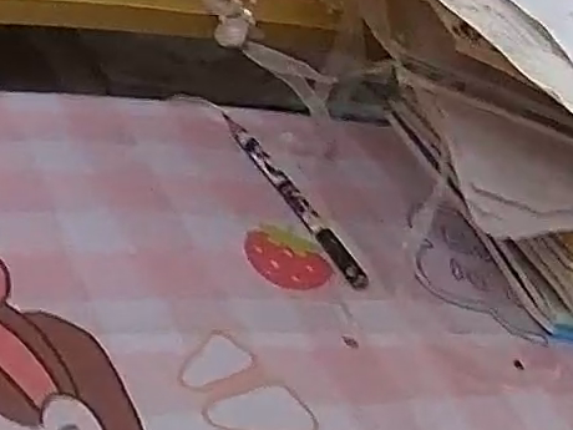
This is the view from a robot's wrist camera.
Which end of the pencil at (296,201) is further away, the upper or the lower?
the upper end

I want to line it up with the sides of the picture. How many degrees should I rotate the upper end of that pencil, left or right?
turn it right by 39 degrees

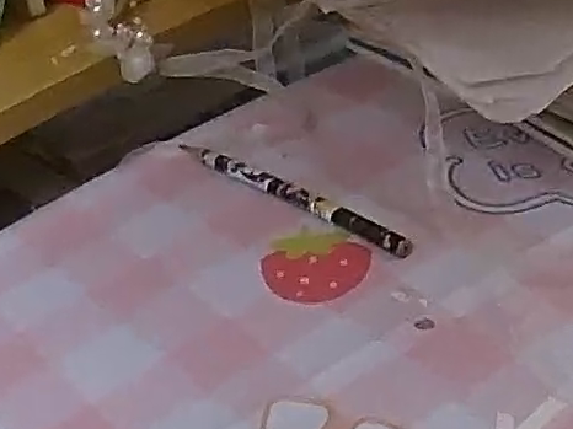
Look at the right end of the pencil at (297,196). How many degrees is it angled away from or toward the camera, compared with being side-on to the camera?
toward the camera by 45 degrees

